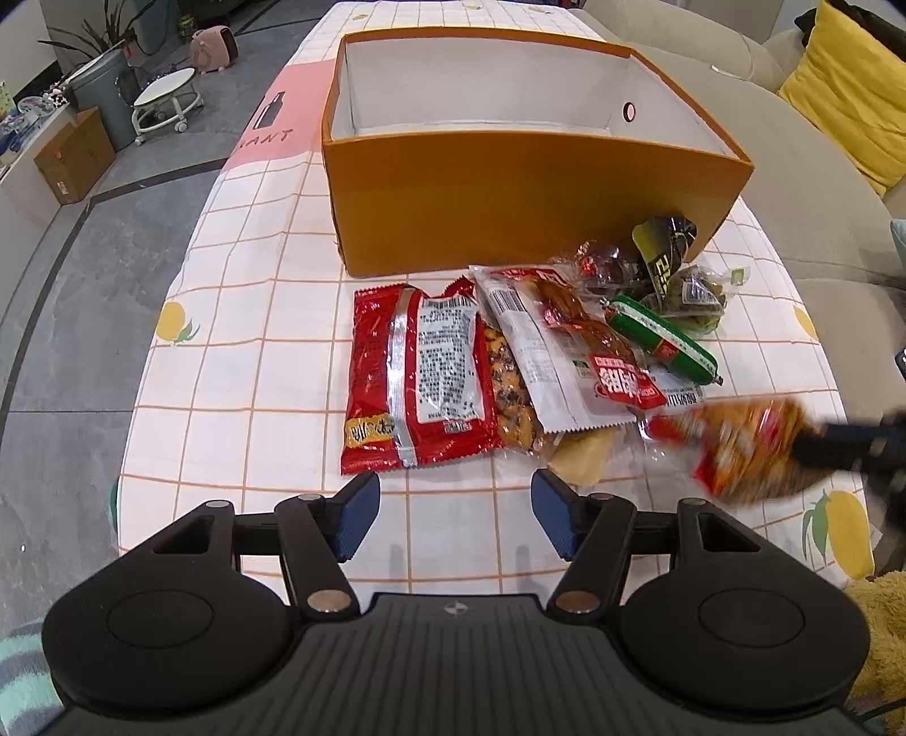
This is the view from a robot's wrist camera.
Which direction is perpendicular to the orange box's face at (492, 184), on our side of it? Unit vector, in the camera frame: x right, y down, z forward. x=0.15, y=0.88, z=-0.46
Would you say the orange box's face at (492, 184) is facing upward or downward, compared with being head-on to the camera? Down
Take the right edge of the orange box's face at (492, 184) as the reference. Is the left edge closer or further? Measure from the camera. Closer
